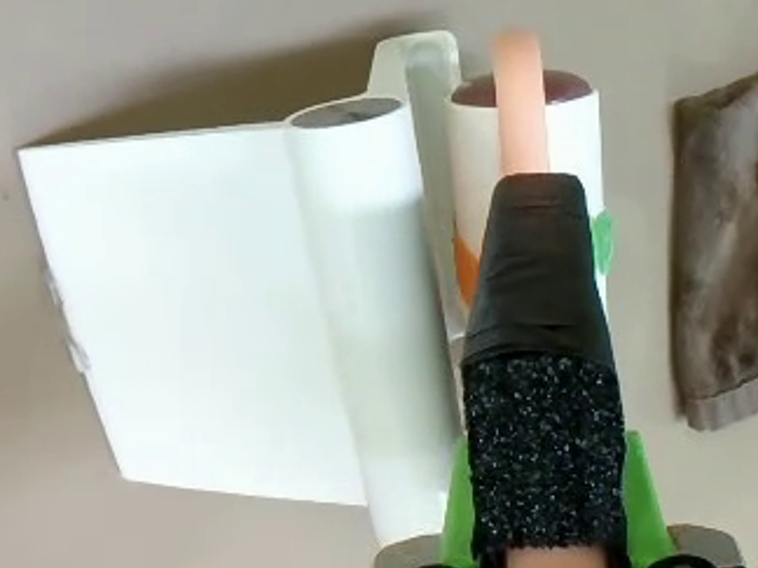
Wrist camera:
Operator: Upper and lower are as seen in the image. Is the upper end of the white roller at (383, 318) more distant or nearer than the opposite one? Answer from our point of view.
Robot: nearer
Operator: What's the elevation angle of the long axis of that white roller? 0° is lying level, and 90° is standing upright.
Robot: 1°
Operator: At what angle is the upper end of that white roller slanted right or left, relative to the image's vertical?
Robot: left by 11°
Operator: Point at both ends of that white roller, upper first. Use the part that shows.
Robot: (344, 100) and (427, 535)
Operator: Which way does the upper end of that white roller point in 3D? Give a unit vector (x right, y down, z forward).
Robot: x=-0.17, y=-0.90, z=-0.39
